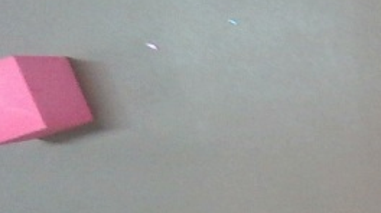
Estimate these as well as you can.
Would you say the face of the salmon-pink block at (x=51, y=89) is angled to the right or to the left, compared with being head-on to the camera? right
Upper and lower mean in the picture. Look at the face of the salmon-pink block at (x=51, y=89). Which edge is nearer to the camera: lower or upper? lower
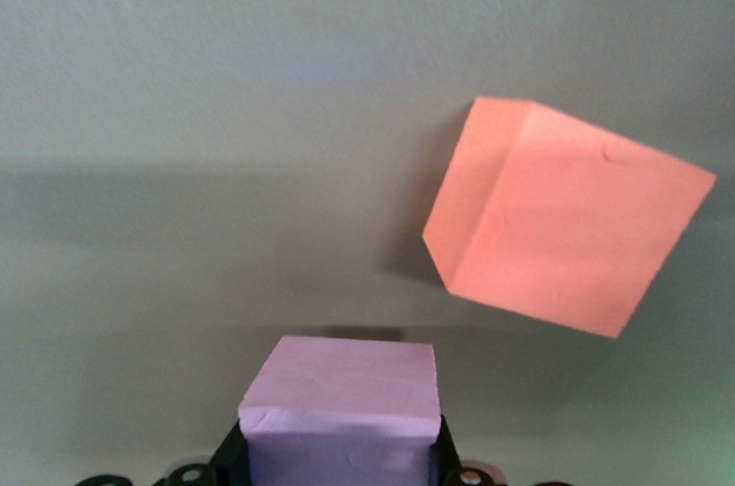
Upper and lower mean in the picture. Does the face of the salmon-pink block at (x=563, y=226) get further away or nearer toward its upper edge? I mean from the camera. nearer
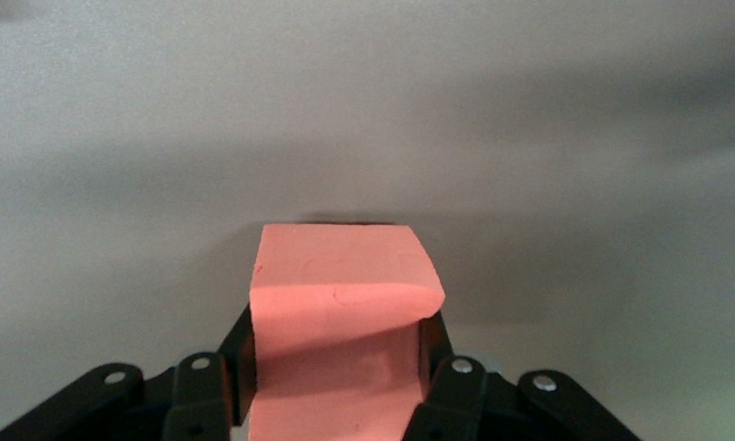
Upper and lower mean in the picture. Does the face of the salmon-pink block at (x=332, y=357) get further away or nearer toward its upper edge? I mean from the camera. nearer
